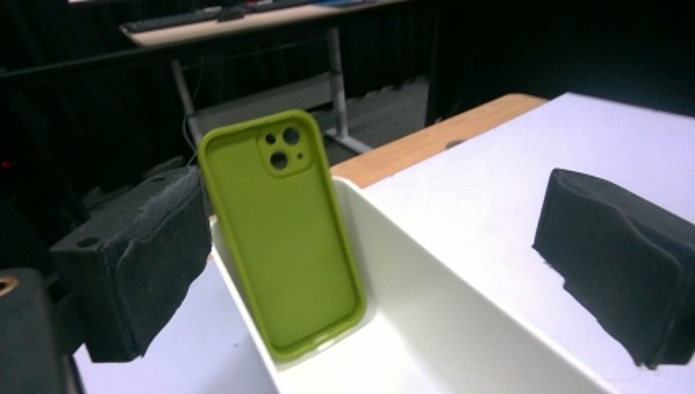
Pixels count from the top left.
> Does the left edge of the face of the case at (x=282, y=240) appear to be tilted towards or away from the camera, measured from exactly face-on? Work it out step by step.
Normal (right, down, forward): x=0.43, y=0.05, z=-0.90
Result: Towards.
